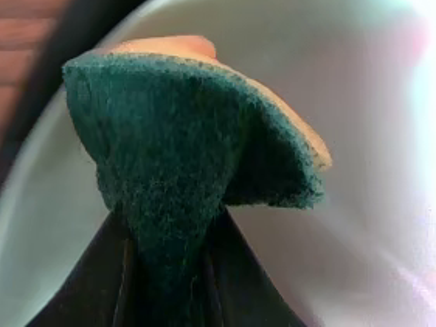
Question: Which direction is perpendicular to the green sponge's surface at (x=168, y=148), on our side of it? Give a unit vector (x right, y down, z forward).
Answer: (0.06, 0.06, -1.00)

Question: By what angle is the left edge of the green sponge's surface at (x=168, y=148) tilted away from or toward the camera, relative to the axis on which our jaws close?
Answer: 2 degrees away

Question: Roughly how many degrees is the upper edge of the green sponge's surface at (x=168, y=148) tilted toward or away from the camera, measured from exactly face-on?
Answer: 2 degrees toward

